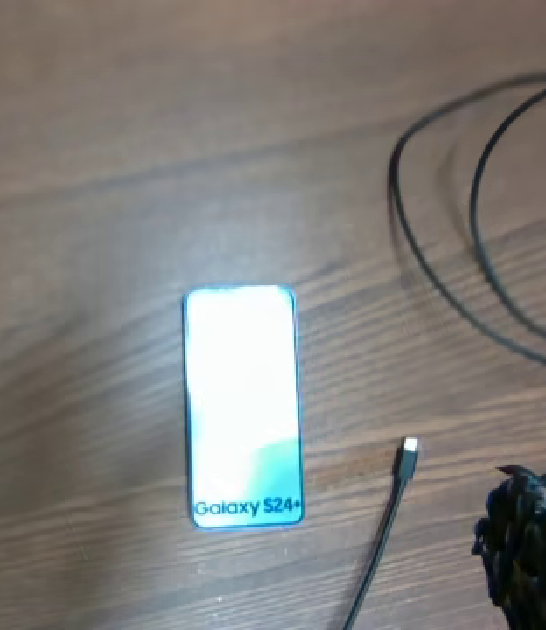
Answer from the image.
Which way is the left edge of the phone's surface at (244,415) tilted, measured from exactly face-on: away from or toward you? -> toward me
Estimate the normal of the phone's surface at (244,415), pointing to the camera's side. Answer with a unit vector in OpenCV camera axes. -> (0.22, -0.10, -0.97)
